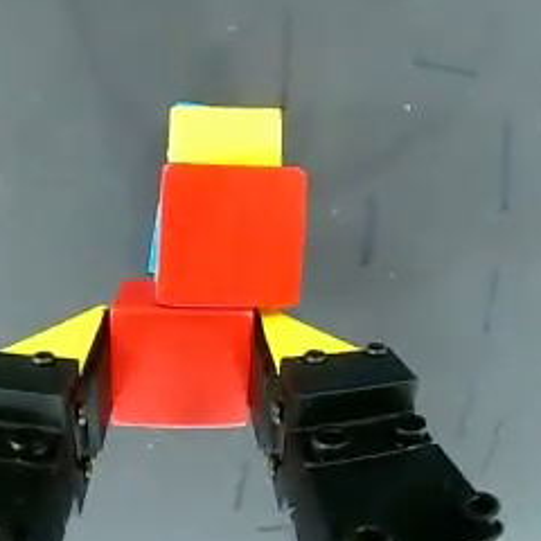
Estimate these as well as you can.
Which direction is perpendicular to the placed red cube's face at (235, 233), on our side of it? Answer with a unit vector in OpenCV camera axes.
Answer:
(0.18, 0.22, -0.96)
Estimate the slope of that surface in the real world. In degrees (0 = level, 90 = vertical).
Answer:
1 degree
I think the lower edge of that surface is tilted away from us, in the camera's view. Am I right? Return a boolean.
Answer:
True
